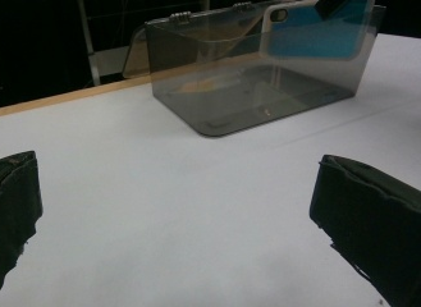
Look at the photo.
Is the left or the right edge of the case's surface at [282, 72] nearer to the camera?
the left edge
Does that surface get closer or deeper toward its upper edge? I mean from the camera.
closer
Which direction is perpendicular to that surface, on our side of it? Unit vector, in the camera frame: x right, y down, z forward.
(0.52, 0.49, -0.69)
